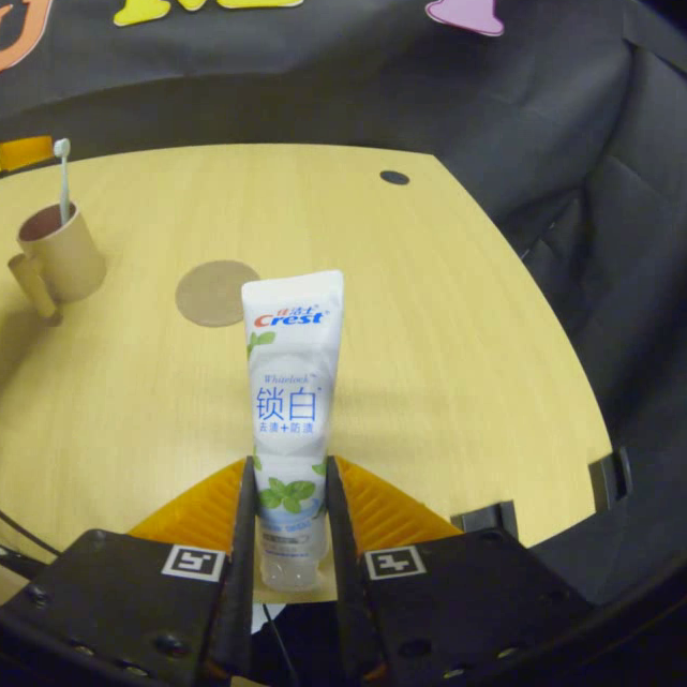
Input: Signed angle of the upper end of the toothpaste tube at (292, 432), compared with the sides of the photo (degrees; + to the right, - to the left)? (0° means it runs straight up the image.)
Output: 0
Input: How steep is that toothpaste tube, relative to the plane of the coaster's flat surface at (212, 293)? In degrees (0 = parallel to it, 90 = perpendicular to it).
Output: 28 deg
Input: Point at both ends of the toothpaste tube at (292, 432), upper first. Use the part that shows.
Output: (294, 269) and (291, 591)
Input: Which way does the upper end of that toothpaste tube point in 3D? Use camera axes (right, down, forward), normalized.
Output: (0.00, -1.00, 0.04)
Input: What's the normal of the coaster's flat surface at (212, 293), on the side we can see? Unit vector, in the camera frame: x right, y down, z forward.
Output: (0.17, -0.50, -0.85)
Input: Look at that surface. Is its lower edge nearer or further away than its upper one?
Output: nearer
